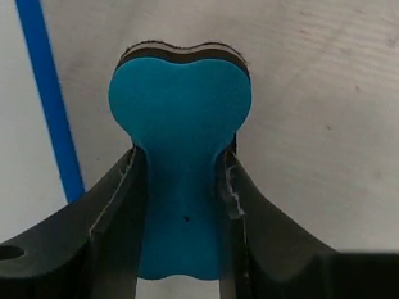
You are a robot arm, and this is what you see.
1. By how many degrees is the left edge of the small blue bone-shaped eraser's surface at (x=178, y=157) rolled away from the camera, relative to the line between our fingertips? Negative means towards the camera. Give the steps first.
Normal (right, down, forward): [0.02, 0.44, -0.90]
Line between the fingertips: [1.00, 0.01, -0.01]
Result: -2
